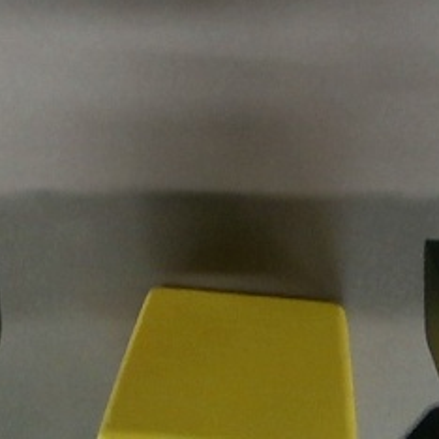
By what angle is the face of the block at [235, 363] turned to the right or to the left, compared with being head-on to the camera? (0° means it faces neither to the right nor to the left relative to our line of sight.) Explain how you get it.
Normal (right, down, forward): x=0.05, y=-0.84, z=-0.53
Result: to the right by 5°
